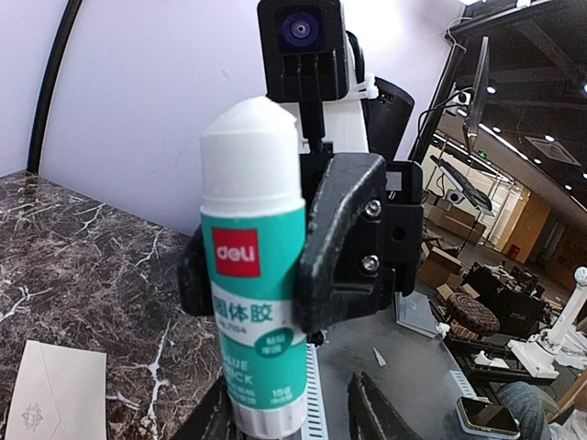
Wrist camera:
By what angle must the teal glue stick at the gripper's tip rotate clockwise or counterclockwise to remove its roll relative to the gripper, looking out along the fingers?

turn it 1° clockwise

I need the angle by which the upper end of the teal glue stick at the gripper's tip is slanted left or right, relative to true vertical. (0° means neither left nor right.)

24° left

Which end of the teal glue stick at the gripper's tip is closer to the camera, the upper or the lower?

upper

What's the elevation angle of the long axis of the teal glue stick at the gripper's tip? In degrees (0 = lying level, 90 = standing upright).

66°

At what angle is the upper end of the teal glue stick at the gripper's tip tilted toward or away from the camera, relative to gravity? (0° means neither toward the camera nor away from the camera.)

3° away

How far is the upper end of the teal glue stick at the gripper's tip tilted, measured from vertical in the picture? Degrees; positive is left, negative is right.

4

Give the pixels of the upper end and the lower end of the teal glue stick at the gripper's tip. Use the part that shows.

(244, 98) and (270, 439)

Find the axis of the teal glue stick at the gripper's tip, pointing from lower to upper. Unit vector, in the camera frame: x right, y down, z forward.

x=-0.03, y=-0.98, z=-0.21

